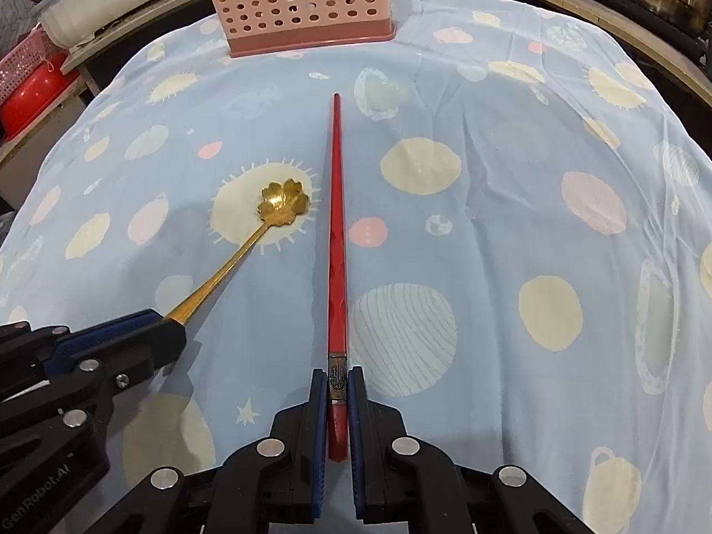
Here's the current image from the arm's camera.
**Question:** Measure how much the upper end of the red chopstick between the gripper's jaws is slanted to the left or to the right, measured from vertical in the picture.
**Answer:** 0°.

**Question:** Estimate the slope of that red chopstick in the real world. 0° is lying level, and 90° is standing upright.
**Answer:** 2°.

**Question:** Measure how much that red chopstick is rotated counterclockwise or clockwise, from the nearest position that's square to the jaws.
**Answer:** 1° CCW.

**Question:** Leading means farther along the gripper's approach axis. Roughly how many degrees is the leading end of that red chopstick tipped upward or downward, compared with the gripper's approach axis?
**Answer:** 46° up.

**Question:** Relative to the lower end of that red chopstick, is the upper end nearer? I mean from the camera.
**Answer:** Nope.

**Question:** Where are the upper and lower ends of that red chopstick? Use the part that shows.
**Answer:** [336, 94] and [338, 461]

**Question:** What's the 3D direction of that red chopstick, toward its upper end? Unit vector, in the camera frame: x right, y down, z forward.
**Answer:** x=-0.03, y=-0.83, z=0.56

